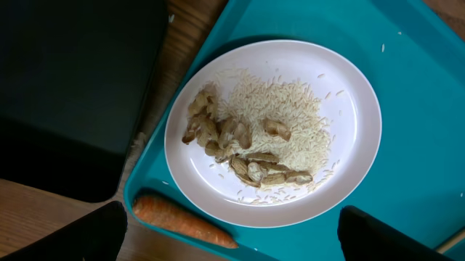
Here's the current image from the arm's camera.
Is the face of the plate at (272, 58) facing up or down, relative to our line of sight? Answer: Down.
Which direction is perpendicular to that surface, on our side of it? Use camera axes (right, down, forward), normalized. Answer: x=0.02, y=0.46, z=-0.89
